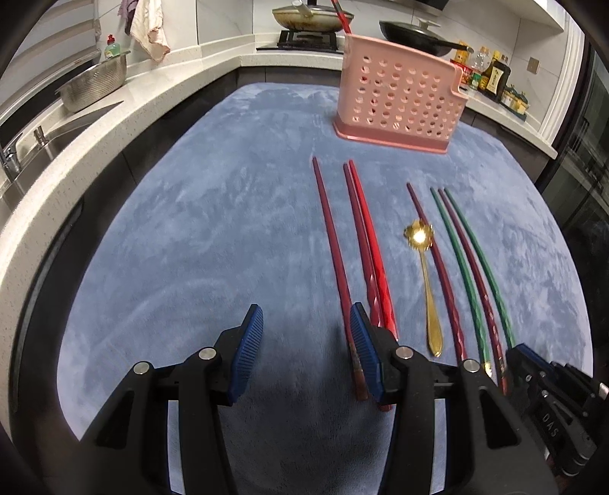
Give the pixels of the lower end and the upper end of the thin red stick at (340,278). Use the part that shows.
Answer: (360,400) and (314,156)
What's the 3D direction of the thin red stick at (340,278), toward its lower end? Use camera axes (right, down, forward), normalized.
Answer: (0.10, 0.83, -0.55)
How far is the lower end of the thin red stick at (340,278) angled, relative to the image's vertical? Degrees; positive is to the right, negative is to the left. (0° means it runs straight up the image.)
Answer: 11
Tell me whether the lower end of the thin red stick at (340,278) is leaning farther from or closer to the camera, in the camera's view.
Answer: Closer to the camera
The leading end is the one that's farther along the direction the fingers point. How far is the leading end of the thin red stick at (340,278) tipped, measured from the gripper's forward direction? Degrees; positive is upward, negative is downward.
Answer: 41
